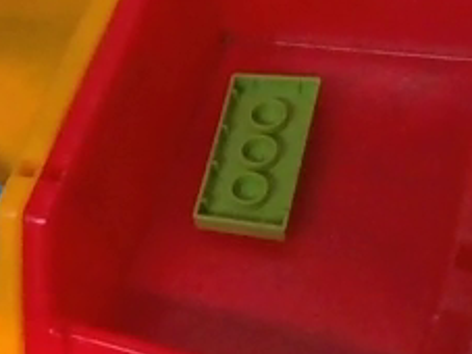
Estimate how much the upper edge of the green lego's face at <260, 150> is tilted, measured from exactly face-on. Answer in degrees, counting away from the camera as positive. 30
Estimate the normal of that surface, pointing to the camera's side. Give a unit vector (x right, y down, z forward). (-0.11, -0.47, -0.87)
